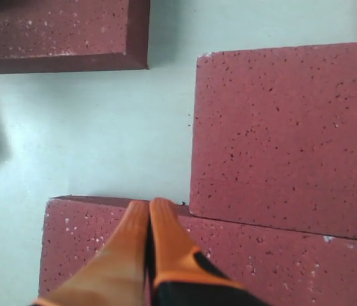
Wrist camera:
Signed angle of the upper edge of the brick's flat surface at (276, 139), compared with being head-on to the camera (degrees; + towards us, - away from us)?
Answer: -5
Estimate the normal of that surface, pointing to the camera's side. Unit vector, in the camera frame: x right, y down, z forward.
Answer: x=-0.27, y=-0.05, z=-0.96
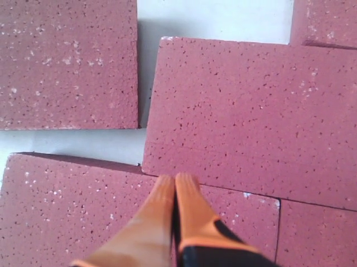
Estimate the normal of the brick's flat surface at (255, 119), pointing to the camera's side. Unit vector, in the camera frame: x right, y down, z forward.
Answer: x=-0.14, y=-0.05, z=-0.99
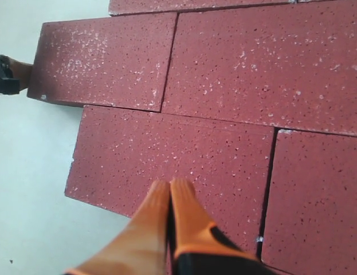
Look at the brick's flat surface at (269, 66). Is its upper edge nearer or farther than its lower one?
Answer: Farther
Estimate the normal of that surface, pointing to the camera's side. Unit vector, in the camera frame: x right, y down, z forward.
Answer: x=-0.45, y=-0.12, z=-0.89
